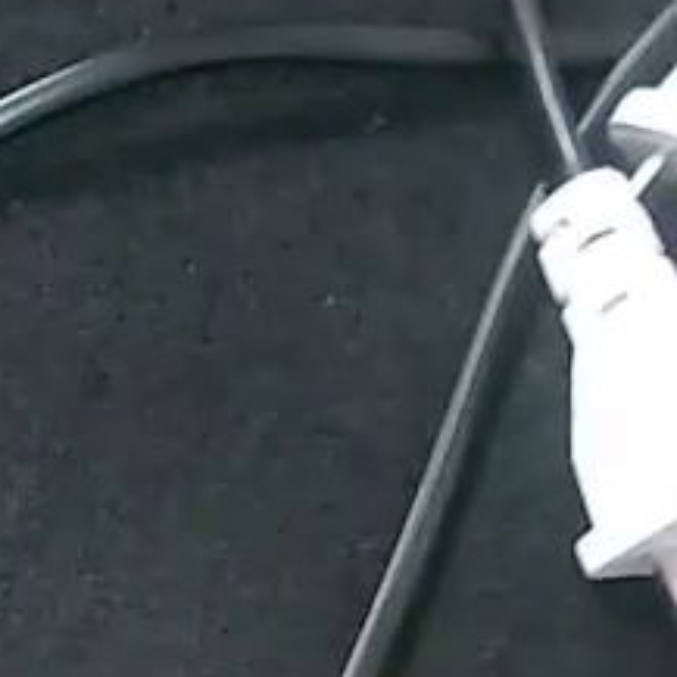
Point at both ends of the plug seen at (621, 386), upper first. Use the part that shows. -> (602, 169) and (639, 600)
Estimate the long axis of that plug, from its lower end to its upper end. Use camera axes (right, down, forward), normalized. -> (-0.07, -0.92, 0.38)
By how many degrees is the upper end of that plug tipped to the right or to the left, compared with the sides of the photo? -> 5 degrees to the left
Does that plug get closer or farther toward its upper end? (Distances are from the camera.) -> farther
